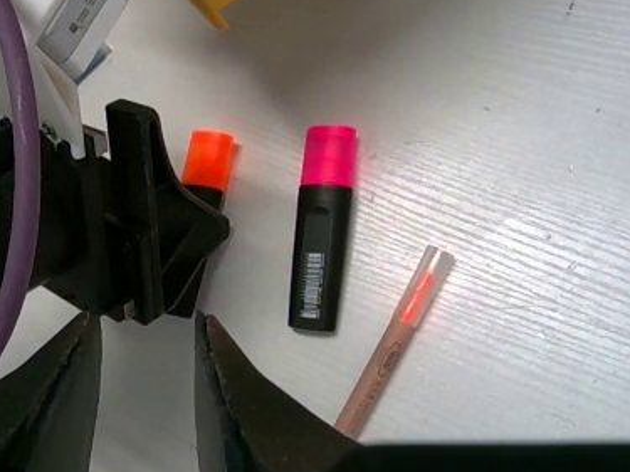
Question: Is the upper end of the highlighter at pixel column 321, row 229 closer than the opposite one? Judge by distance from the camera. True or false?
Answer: false

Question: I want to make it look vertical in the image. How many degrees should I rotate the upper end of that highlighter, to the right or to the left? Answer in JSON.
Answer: {"turn": "left", "degrees": 5}

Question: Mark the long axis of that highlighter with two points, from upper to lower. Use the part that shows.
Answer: column 331, row 125 and column 312, row 331

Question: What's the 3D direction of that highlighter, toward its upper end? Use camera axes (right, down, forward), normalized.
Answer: (0.09, -0.98, 0.16)

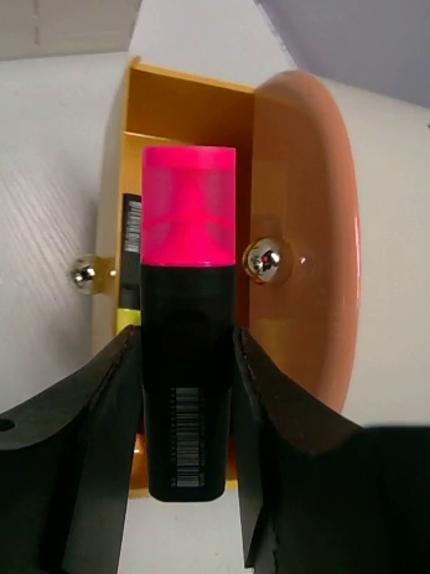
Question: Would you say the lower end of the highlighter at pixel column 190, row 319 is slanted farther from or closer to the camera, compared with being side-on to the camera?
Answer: farther

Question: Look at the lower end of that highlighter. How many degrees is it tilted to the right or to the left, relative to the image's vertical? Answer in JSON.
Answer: {"direction": "left", "degrees": 1}

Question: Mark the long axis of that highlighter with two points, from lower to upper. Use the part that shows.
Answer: column 187, row 501 and column 194, row 146

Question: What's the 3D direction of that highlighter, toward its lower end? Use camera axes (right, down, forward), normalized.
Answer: (-0.03, 0.99, 0.13)

